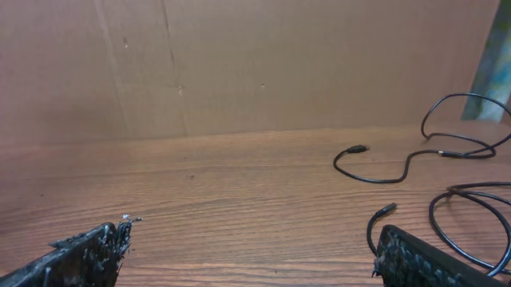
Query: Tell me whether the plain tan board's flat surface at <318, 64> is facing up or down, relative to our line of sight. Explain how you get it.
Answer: Normal (right, down, forward): (-0.02, 0.42, -0.91)
Result: down
